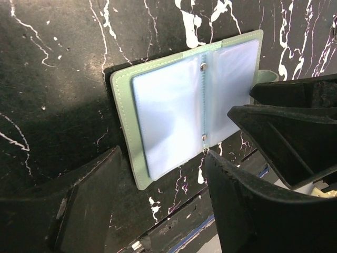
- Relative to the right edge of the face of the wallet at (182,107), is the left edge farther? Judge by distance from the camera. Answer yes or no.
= no
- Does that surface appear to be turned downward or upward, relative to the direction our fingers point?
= up
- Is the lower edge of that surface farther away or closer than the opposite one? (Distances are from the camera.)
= farther away
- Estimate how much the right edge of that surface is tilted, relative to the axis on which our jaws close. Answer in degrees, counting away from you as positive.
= 35
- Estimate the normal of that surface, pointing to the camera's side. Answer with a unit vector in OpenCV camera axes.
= [0.59, 0.37, -0.72]
